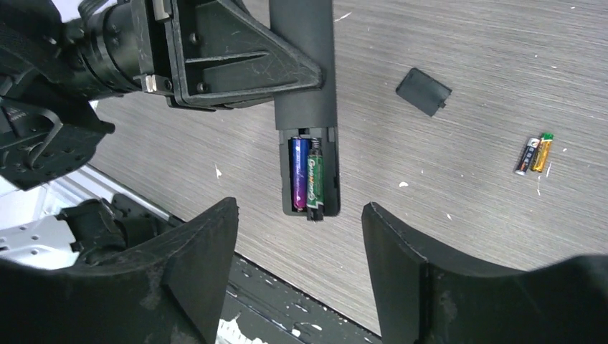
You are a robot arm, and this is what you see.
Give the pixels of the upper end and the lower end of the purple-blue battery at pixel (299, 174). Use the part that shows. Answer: (300, 137) and (299, 211)
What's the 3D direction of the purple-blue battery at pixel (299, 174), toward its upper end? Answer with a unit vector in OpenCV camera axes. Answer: (0.01, -1.00, -0.04)
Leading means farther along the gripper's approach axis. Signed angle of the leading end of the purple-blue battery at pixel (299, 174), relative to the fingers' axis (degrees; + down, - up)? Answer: -42
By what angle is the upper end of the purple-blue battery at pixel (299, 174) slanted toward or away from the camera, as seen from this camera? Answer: Toward by 3°.
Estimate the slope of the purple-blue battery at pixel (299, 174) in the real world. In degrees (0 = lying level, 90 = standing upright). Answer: 3°.
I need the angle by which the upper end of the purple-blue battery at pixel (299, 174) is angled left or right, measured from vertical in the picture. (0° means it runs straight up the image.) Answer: Right by 1°.
